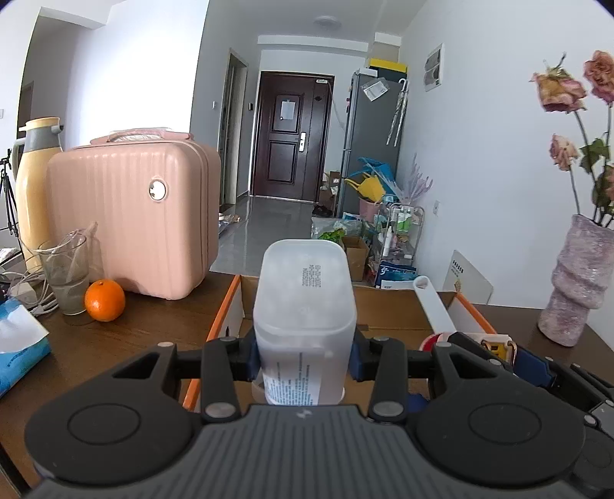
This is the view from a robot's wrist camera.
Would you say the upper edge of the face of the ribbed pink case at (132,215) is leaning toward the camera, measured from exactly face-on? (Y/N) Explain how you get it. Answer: Normal (right, down, forward): x=0.00, y=0.37, z=-0.93
Result: Y
